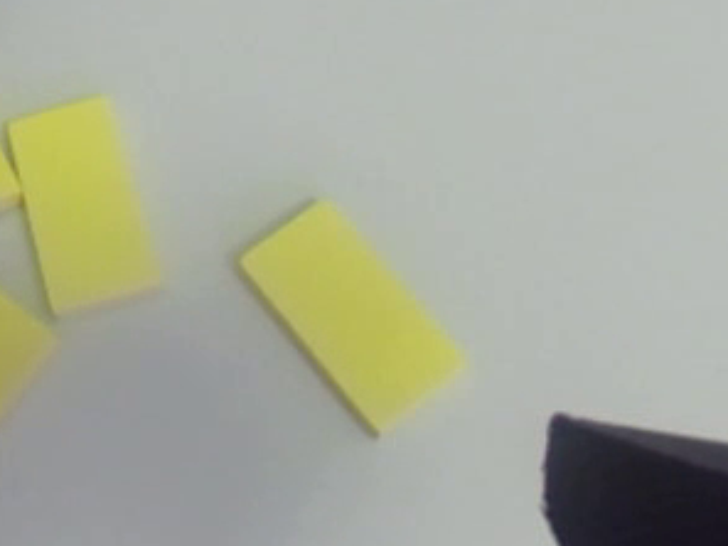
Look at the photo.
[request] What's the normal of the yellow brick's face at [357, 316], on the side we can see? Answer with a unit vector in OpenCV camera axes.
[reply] x=0.06, y=-0.34, z=-0.94
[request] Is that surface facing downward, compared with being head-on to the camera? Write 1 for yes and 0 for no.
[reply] 0
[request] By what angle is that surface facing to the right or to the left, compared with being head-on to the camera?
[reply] 4° right
